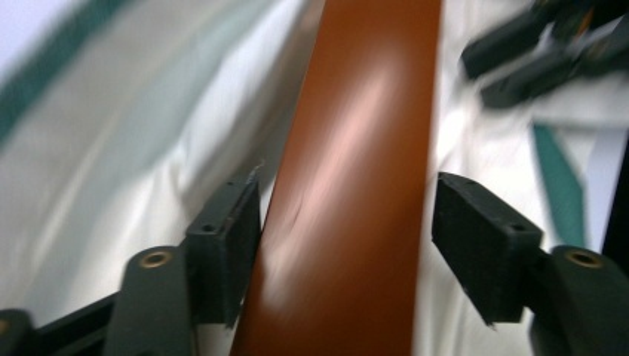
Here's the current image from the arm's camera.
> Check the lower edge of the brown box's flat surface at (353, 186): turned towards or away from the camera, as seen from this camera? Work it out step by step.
Normal (right, down, forward): [-0.01, -0.31, -0.95]
Result: towards the camera
